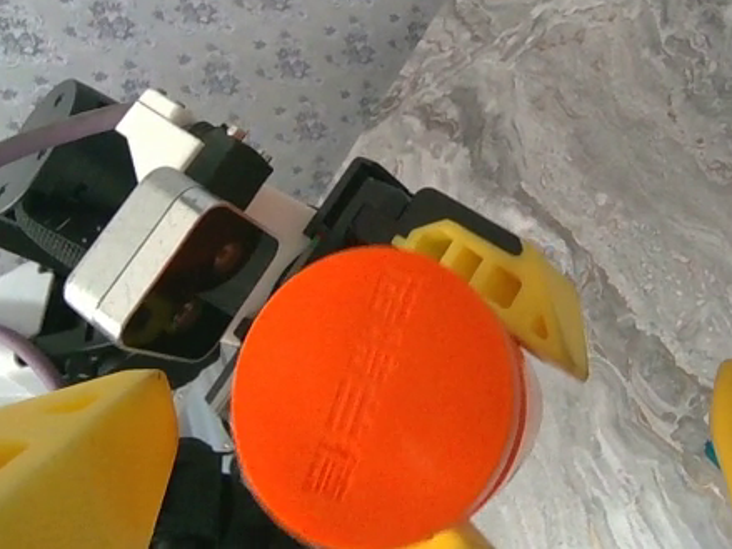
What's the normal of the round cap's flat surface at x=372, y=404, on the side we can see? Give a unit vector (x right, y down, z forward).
[-0.24, -0.08, -0.97]
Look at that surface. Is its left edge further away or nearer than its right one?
Further away
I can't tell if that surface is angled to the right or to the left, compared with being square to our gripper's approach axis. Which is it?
Left
